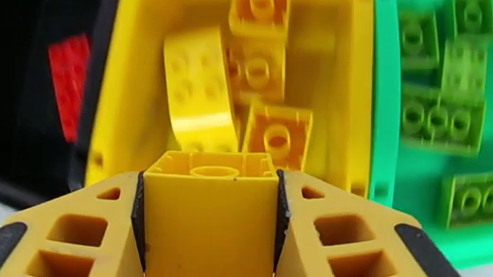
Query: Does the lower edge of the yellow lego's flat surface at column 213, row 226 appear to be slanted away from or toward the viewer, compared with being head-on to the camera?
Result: Away
